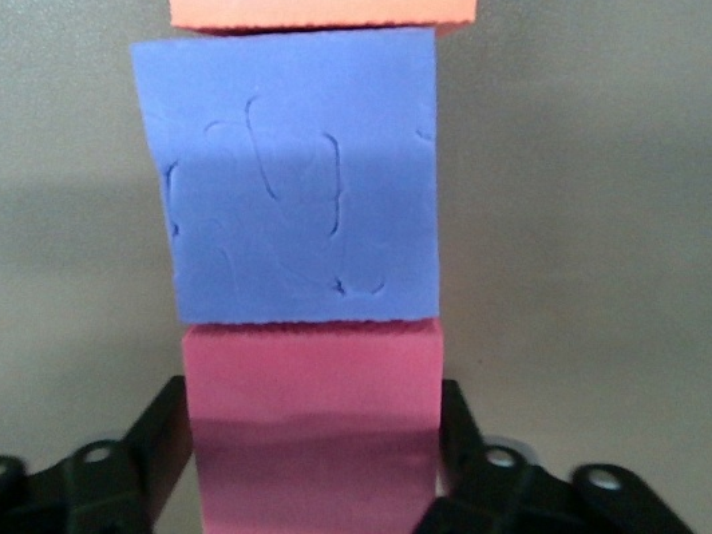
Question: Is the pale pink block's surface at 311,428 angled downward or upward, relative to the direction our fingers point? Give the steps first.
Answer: Normal (right, down, forward): (-0.01, 0.32, -0.95)
Fingers: (-0.02, -0.18, 0.98)
Result: down

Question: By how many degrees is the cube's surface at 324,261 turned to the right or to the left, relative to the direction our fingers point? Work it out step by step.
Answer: Normal (right, down, forward): (-0.03, 0.37, -0.93)
Fingers: (-0.02, -0.18, 0.98)
Result: left by 3°

